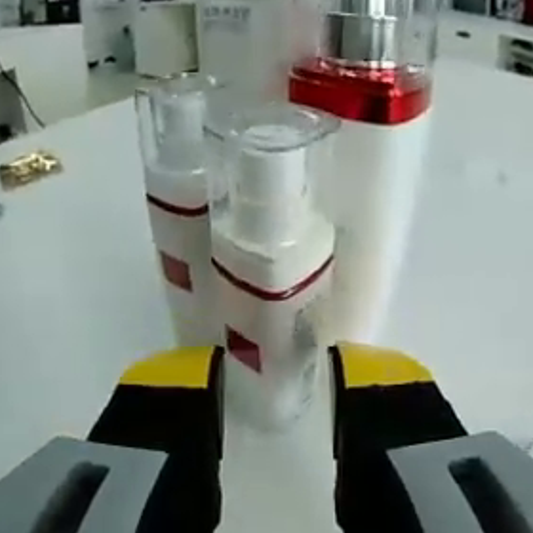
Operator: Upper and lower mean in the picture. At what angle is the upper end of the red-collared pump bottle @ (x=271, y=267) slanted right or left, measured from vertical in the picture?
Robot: Left by 2 degrees
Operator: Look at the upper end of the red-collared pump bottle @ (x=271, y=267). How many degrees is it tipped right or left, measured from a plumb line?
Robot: Left by 1 degree
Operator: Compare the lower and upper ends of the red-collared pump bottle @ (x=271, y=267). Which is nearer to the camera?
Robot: The upper end
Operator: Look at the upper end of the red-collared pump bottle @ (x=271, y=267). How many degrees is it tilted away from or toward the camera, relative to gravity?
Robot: Away from the camera by 8 degrees
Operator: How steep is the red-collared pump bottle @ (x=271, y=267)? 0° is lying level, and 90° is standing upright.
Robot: 82 degrees
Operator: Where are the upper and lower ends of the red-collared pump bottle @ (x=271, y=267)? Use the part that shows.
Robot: (x=265, y=103) and (x=277, y=429)
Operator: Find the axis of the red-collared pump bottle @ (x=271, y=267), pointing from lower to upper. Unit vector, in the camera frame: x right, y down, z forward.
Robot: x=-0.04, y=-0.85, z=-0.53
